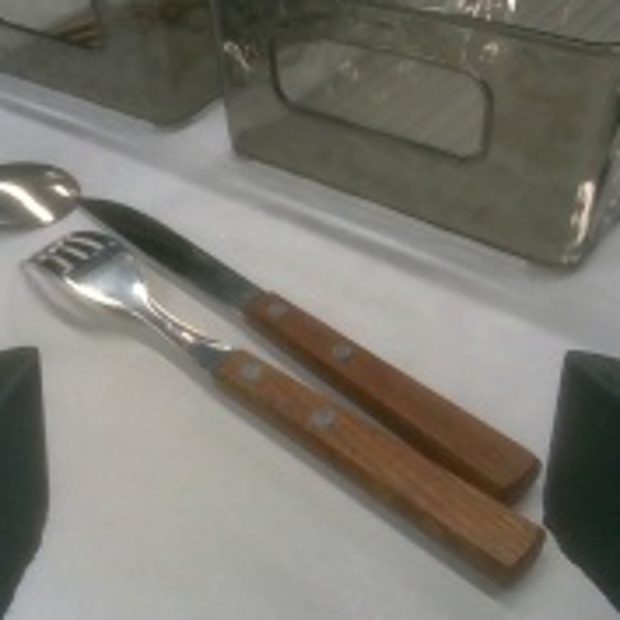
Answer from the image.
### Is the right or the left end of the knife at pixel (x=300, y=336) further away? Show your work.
Ends: left (x=84, y=192); right (x=527, y=487)
Axis, right to left (right, down, forward): (-0.69, -0.44, 0.57)
Result: Left

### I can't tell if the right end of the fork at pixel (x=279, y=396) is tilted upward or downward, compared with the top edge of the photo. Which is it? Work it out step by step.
Ends: right (x=528, y=566); left (x=46, y=238)
Result: Down

